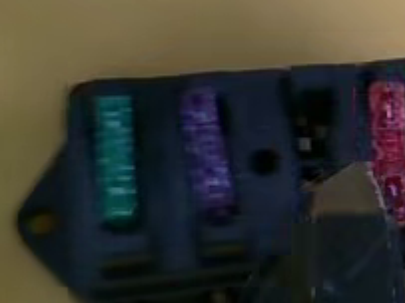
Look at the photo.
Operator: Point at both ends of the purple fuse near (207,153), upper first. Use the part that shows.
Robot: (196,87) and (218,220)
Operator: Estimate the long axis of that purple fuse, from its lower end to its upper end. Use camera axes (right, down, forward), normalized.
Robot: [-0.15, -0.93, 0.34]
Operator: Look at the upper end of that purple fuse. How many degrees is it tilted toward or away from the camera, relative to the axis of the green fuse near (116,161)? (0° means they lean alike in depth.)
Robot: 2° toward
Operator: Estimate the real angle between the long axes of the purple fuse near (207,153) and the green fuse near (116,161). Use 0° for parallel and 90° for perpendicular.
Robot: 4°
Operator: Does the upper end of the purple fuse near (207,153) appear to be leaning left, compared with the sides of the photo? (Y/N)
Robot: Y
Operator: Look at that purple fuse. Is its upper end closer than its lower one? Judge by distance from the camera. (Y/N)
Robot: N
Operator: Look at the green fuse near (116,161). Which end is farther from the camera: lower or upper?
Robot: upper
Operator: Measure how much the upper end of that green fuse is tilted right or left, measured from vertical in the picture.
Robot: 3° left
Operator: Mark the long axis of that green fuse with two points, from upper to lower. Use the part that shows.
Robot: (112,96) and (119,227)
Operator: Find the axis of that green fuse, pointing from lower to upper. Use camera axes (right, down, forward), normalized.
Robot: [-0.09, -0.93, 0.37]
